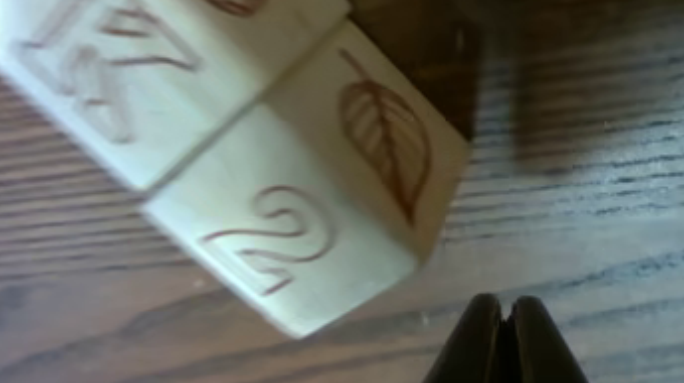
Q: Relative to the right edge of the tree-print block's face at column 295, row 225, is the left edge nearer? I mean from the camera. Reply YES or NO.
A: NO
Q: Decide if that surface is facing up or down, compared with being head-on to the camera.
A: Down.
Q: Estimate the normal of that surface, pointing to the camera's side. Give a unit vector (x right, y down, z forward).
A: x=-0.25, y=0.48, z=-0.84
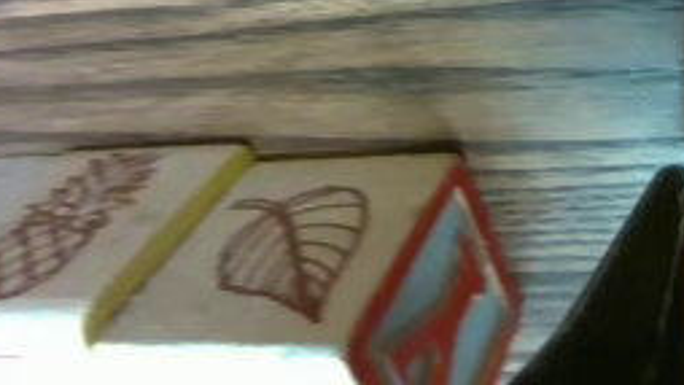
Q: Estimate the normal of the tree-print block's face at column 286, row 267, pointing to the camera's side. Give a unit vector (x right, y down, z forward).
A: x=-0.34, y=-0.77, z=-0.54
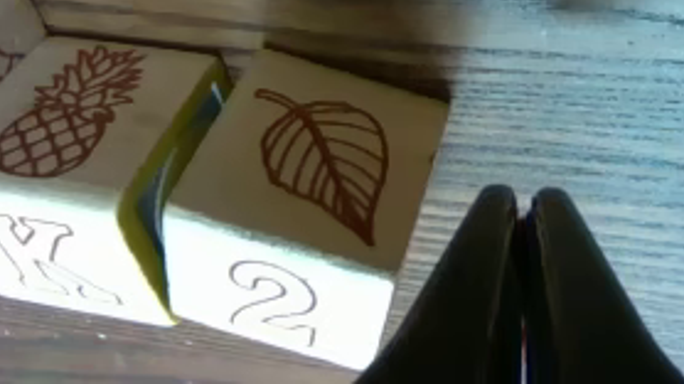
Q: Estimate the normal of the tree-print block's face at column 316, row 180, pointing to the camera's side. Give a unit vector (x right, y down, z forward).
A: x=0.07, y=-0.51, z=-0.86
